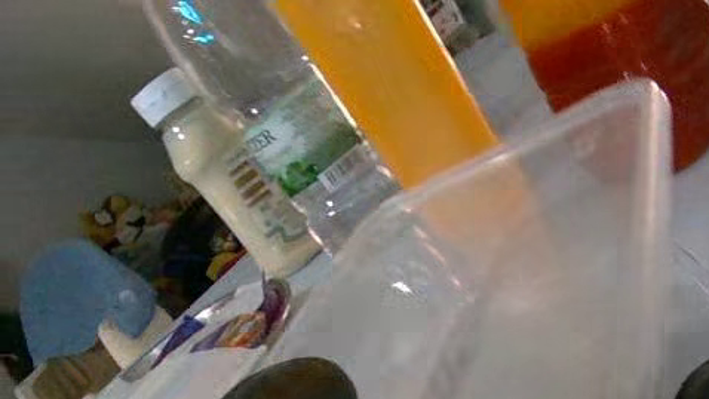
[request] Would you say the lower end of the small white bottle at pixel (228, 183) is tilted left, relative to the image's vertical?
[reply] no
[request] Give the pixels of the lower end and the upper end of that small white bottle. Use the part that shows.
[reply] (296, 270) and (149, 82)
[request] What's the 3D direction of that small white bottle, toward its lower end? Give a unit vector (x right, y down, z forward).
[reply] [0.56, 0.81, 0.16]
